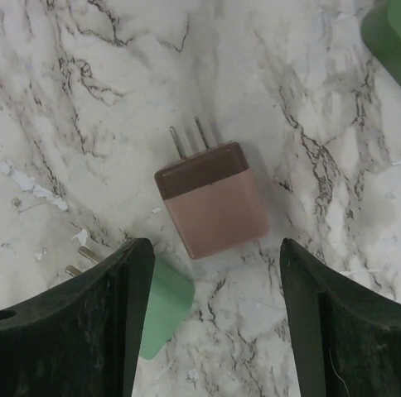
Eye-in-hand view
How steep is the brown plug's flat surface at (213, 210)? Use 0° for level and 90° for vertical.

6 degrees

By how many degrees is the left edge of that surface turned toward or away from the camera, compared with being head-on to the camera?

away by 2 degrees

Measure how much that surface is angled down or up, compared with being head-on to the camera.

down by 19 degrees

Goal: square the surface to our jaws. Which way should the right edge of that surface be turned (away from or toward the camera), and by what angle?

0 degrees

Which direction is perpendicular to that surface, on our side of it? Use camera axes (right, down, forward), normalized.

[-0.07, 0.29, -0.95]

